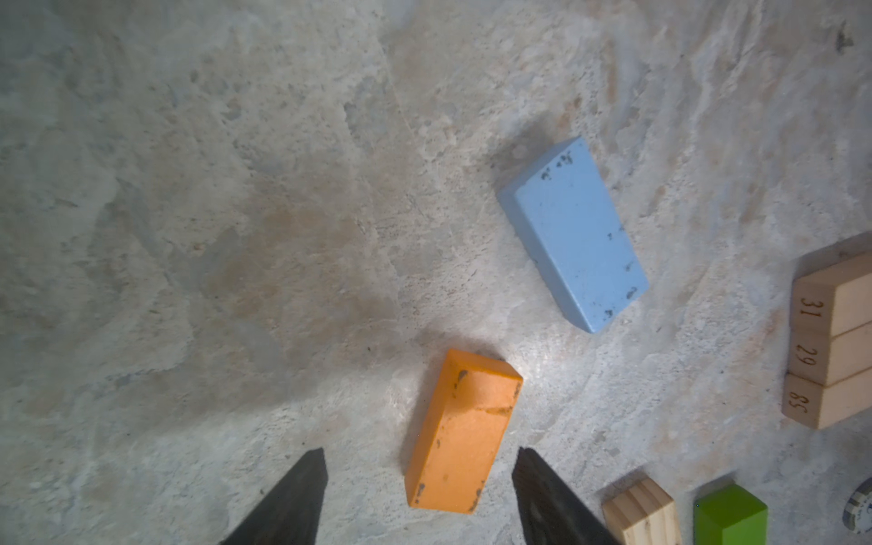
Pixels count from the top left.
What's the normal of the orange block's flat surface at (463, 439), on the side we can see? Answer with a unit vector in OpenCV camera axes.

x=0.23, y=0.17, z=-0.96

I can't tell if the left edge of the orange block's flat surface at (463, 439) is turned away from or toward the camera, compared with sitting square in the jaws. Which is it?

Toward

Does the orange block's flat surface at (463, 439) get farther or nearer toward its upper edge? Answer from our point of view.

Nearer

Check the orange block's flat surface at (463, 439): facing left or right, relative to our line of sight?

Right

